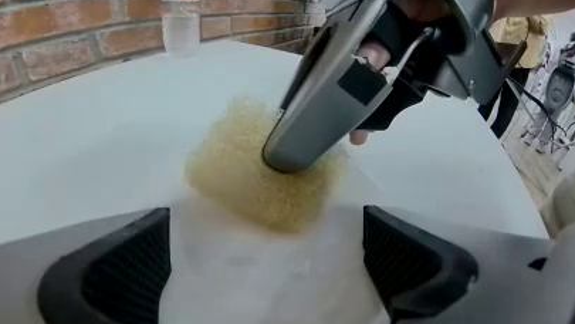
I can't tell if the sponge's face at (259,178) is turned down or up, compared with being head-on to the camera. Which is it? down
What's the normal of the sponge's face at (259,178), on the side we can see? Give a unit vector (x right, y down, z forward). x=0.26, y=0.08, z=-0.96
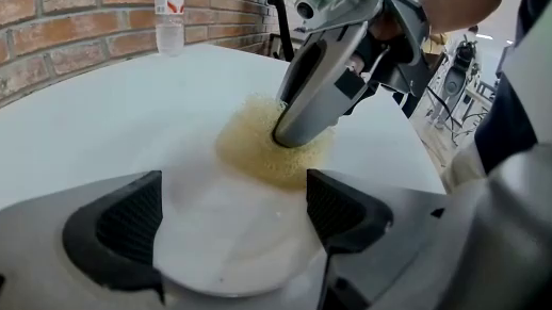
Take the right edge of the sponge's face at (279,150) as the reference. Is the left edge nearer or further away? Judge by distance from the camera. nearer
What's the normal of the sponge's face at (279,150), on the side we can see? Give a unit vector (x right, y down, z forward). x=0.25, y=0.25, z=-0.93
